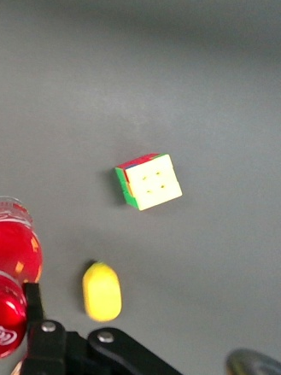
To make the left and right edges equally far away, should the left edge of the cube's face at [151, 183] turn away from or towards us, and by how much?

Turn it 22 degrees away from us

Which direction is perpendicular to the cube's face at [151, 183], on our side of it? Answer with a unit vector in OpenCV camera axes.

x=0.35, y=0.09, z=-0.93

